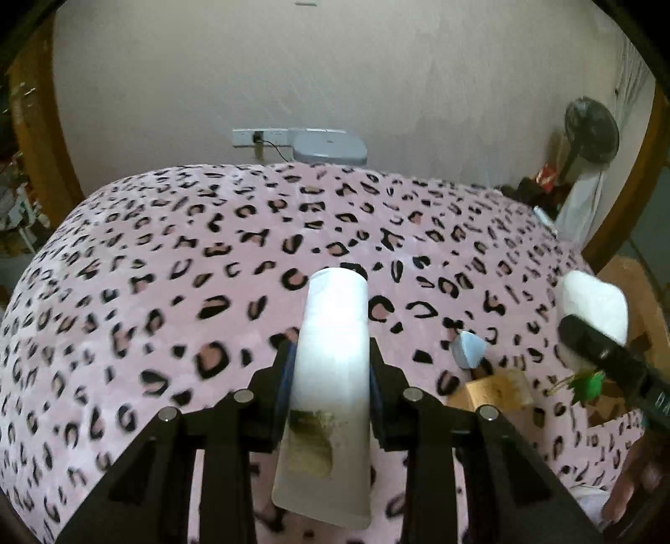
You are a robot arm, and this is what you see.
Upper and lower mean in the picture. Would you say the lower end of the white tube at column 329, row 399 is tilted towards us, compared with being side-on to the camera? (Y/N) Y
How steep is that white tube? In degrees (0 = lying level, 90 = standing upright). 2 deg
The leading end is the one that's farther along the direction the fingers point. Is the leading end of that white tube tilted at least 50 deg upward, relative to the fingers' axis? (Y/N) N
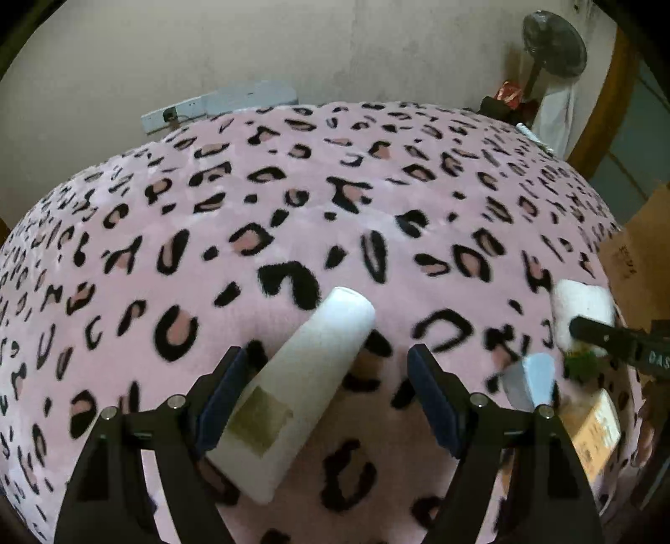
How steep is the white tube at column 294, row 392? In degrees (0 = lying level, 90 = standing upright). 4 deg
